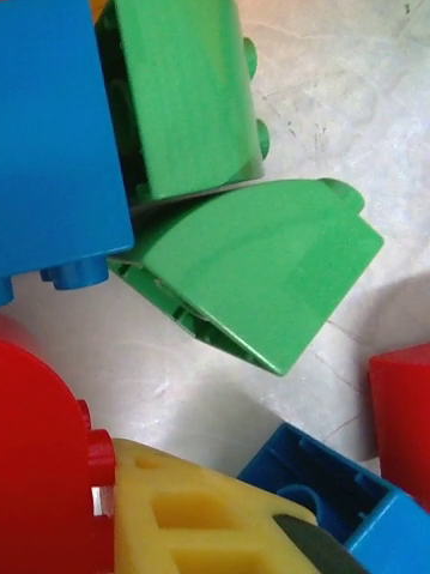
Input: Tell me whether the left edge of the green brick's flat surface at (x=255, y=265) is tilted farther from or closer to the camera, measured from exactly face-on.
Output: Closer to the camera.
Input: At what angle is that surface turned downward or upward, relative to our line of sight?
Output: Downward by 5°.
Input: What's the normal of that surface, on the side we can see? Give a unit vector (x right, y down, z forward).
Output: [0.47, 0.11, -0.88]
